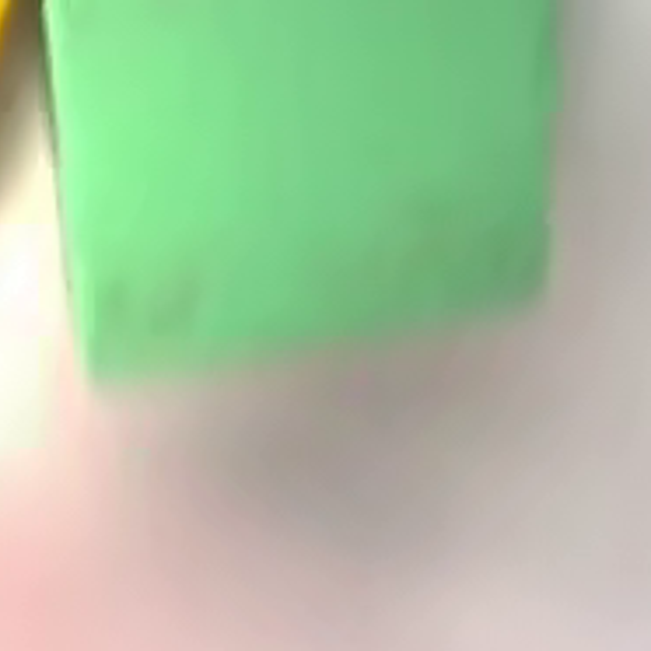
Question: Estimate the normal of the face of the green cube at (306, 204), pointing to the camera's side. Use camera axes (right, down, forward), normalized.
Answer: [0.21, 0.23, -0.95]

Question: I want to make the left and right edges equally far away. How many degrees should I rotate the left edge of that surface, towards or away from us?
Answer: turn it away from us by 12 degrees

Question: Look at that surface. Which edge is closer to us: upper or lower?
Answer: upper

